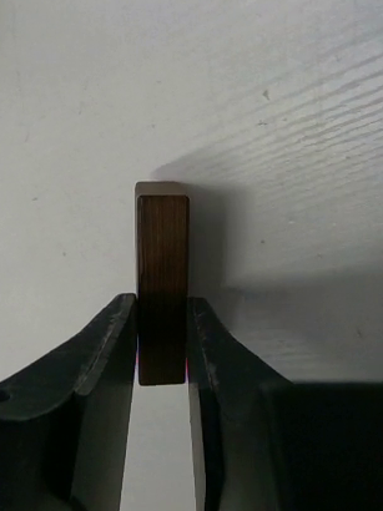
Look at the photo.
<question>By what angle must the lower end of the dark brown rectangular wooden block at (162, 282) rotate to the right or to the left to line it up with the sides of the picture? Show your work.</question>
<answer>Ends: lower (162, 384); upper (163, 182)
Result: 0 deg</answer>
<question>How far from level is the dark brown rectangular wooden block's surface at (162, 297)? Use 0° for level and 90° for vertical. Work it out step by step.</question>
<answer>Normal (right, down, forward): x=0.10, y=0.26, z=-0.96
Up: x=-0.52, y=0.22, z=-0.83
Result: 37 deg</answer>
